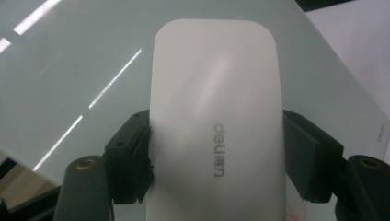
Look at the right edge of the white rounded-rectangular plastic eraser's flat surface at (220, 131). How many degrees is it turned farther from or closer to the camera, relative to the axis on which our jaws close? 0 degrees
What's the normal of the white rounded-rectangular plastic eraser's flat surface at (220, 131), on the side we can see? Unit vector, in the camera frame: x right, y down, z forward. [0.00, -0.16, -0.99]
